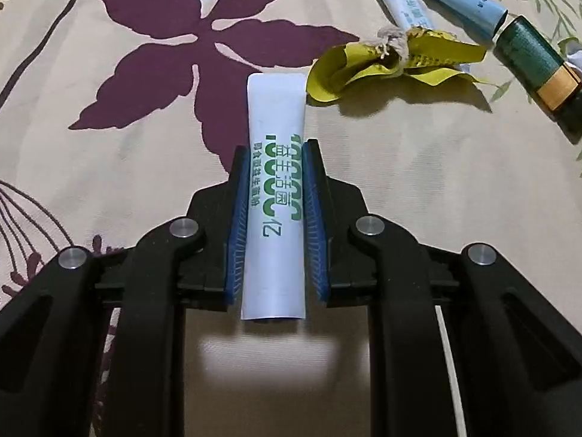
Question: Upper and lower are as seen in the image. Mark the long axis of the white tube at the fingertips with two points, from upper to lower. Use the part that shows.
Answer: <278, 72> and <274, 320>

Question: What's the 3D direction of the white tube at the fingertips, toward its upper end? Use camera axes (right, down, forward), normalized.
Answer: [-0.01, -0.94, 0.34]

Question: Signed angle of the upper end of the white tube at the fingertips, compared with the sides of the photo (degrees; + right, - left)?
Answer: 1

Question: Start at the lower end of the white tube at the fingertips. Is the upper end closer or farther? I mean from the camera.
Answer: Farther.

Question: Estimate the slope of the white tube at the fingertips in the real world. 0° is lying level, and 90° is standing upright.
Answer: 6°.

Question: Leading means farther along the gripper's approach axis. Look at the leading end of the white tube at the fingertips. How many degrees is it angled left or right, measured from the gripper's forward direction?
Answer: 1° right.

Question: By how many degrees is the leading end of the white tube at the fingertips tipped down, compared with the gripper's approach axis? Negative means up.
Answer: -31

